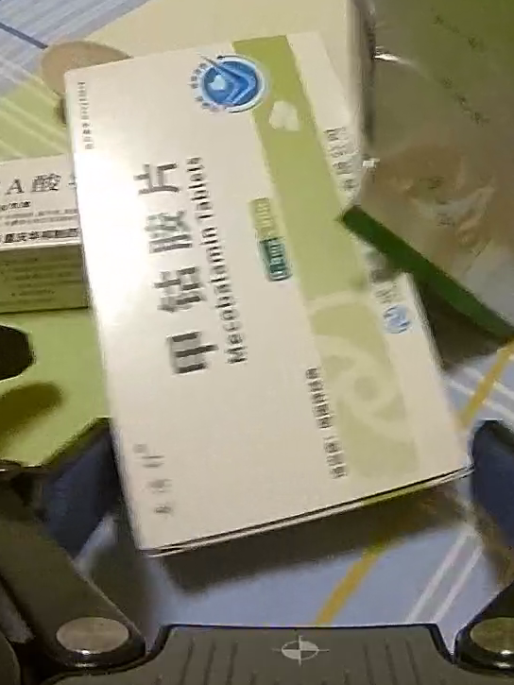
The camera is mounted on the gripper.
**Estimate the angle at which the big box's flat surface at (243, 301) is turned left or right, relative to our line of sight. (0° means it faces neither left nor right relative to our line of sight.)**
1 degree right

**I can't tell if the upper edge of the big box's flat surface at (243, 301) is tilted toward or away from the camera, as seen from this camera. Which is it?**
away

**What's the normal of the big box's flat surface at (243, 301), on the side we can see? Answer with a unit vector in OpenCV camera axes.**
[0.03, -0.25, -0.97]

